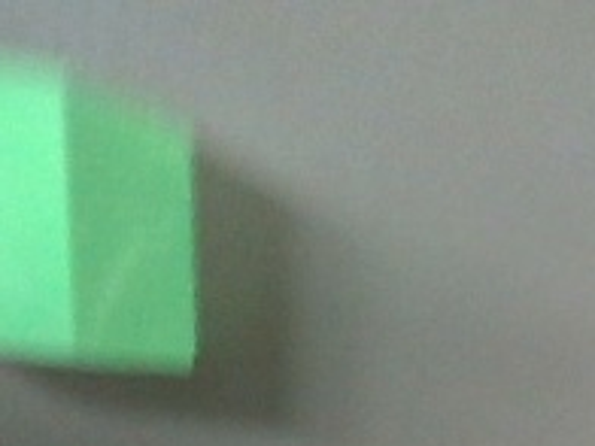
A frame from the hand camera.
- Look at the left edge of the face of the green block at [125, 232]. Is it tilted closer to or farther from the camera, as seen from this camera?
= closer to the camera
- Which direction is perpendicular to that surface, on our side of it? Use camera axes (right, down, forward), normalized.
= [0.92, 0.09, -0.37]
